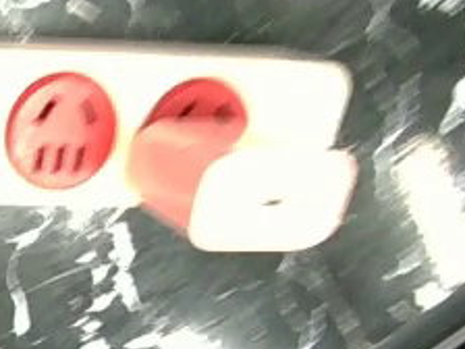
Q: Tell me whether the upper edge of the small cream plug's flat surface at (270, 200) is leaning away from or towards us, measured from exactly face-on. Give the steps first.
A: Normal (right, down, forward): (0.51, 0.29, -0.81)
Result: Towards
